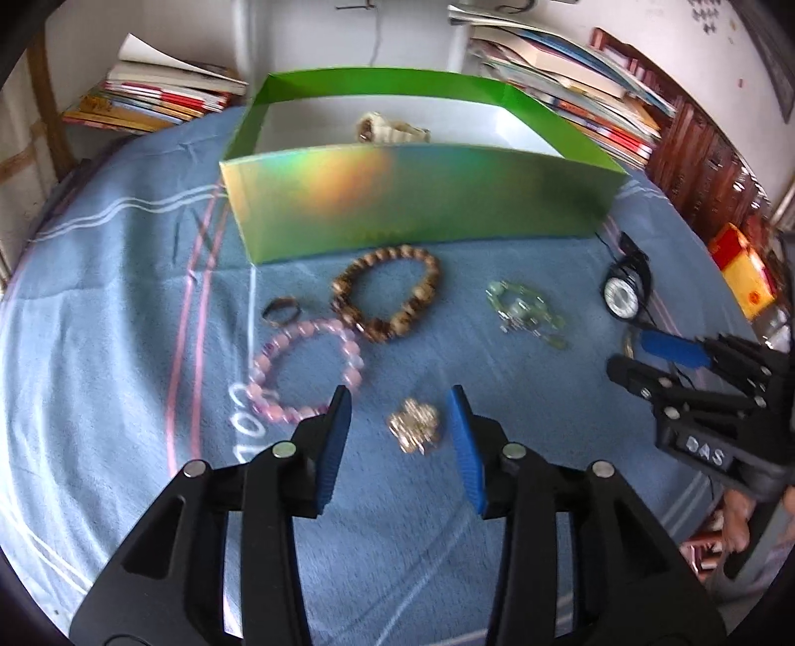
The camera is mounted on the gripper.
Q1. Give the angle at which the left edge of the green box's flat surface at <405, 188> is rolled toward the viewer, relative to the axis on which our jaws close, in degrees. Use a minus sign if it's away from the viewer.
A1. 13

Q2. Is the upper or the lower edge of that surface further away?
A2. lower

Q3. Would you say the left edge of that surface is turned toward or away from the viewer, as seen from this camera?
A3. toward

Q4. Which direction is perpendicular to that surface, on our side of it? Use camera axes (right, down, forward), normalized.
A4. x=0.23, y=0.85, z=-0.47

